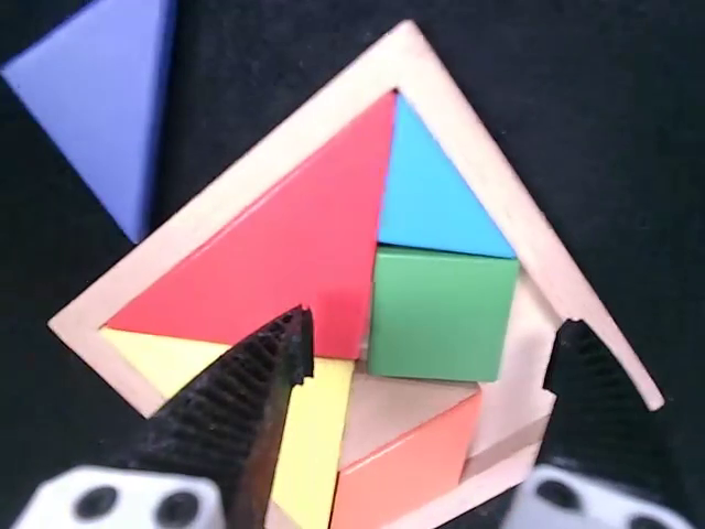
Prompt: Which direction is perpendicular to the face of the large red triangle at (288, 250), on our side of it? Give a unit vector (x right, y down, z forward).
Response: (0.00, 0.36, -0.93)

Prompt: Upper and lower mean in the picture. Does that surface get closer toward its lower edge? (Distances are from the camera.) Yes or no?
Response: no

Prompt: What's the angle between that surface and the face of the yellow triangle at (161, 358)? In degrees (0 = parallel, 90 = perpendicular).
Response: 1°

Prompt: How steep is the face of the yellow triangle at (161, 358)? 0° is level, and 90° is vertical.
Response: 1°

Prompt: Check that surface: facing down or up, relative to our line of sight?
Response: down

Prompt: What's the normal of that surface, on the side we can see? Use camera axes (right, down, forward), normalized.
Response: (0.02, 0.37, -0.93)

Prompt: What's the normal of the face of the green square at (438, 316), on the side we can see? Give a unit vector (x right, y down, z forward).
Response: (-0.01, 0.35, -0.94)

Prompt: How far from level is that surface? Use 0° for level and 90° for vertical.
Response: 1°

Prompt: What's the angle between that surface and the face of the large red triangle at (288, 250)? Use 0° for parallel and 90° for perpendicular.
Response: 1°

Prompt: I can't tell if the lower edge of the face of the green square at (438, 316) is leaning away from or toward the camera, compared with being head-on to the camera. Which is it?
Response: away

